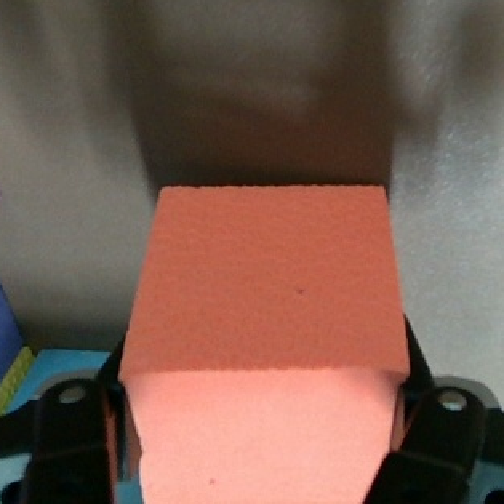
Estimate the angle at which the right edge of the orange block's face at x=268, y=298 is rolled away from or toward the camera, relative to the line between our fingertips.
away from the camera by 2°
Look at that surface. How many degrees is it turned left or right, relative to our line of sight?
left by 2°
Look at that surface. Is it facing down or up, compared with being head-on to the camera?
up
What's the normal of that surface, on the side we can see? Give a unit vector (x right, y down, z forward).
(-0.04, -0.70, -0.71)
